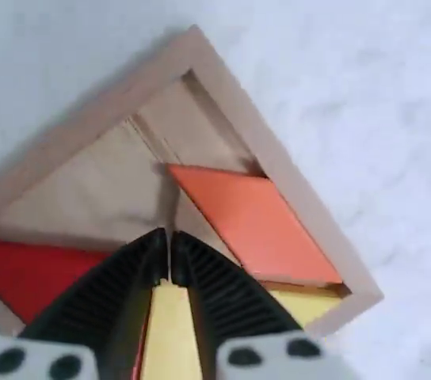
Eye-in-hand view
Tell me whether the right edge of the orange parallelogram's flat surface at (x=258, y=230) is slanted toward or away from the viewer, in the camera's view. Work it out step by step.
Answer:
Normal (right, down, forward): (0.11, 0.15, -0.98)
Result: Away
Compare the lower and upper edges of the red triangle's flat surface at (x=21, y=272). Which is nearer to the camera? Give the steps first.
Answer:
Normal (right, down, forward): (0.11, 0.18, -0.98)
Result: Upper
